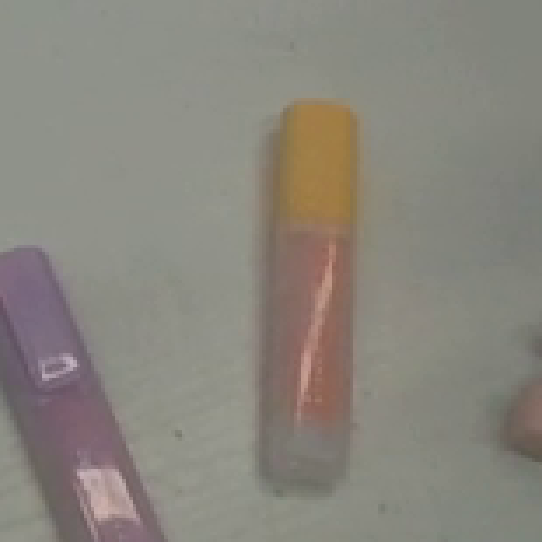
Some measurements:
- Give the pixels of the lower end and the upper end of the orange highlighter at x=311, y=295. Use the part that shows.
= x=301, y=486 and x=321, y=103
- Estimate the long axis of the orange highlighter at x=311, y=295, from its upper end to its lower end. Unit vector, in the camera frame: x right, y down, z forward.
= (-0.06, 0.94, -0.35)
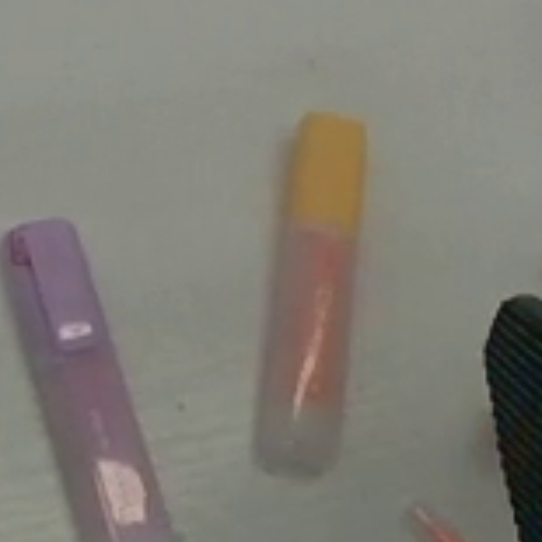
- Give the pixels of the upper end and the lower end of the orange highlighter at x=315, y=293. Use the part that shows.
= x=337, y=114 and x=292, y=475
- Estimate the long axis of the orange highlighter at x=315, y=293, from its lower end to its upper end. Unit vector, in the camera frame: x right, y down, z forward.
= (0.13, -0.91, 0.38)
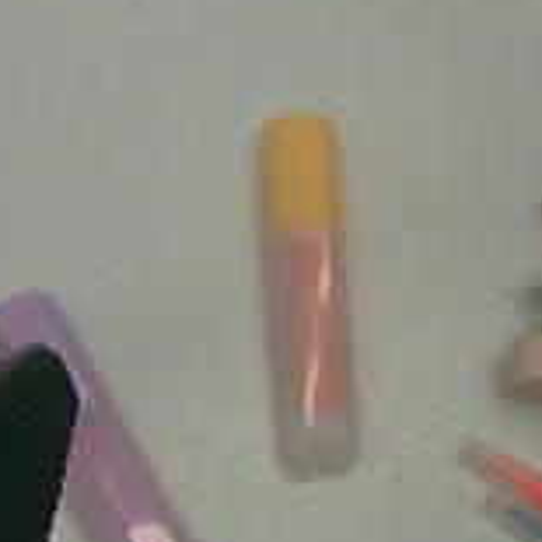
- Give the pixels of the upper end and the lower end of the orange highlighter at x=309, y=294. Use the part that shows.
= x=297, y=116 and x=321, y=475
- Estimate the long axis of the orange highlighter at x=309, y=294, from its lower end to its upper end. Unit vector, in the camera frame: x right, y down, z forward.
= (-0.06, -0.94, 0.34)
